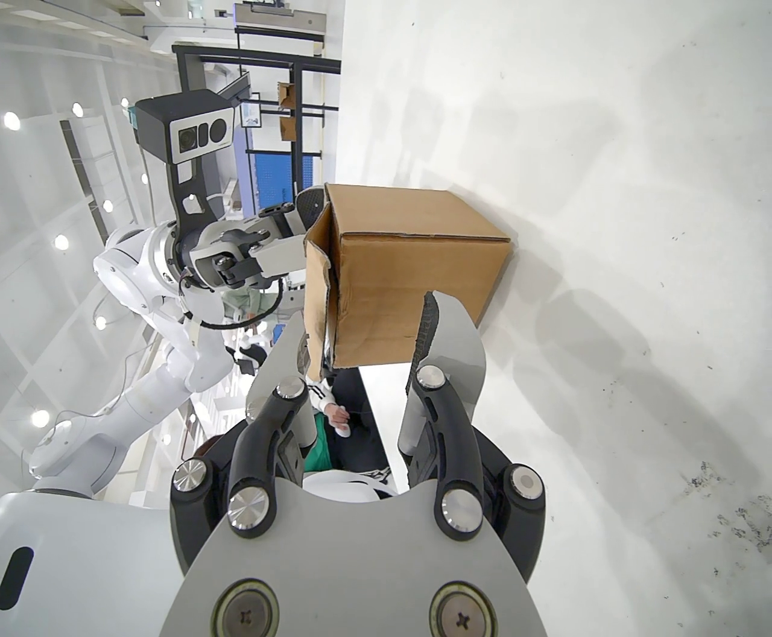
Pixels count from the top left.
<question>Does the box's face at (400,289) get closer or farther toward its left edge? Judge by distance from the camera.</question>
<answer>Closer</answer>
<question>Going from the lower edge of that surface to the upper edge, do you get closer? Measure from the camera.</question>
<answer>Yes</answer>
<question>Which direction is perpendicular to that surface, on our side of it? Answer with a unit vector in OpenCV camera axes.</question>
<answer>x=0.26, y=0.64, z=-0.73</answer>
